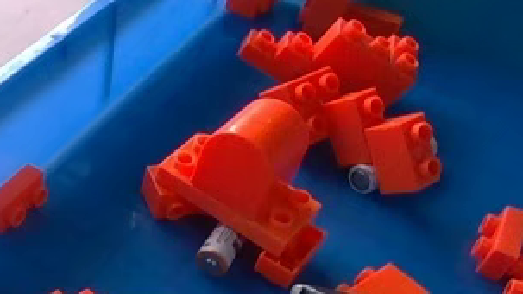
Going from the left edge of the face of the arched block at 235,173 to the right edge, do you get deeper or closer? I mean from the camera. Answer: closer
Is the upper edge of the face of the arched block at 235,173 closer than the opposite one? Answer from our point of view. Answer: yes
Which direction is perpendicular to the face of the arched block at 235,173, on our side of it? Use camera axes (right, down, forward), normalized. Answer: x=-0.35, y=0.42, z=-0.84
